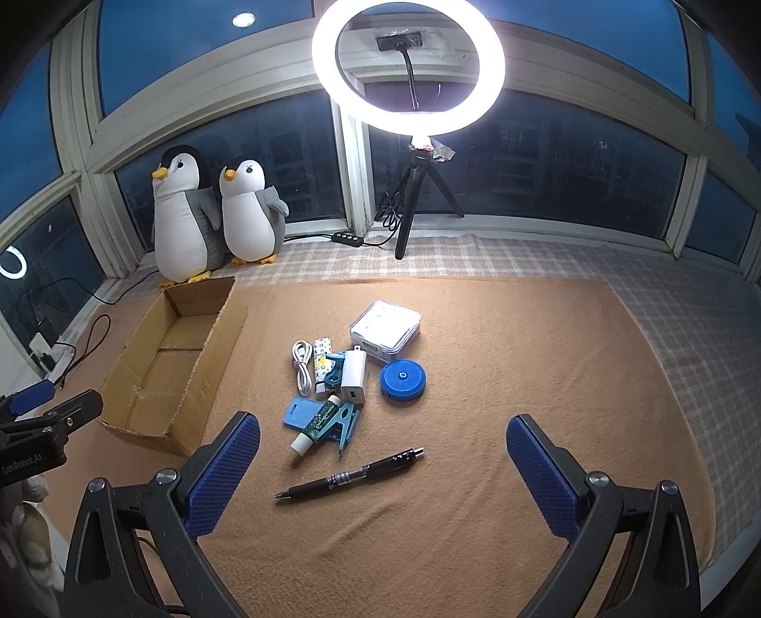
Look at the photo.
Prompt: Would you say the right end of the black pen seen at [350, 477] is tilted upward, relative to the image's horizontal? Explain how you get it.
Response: Ends: right [424, 450]; left [275, 497]
Result: yes

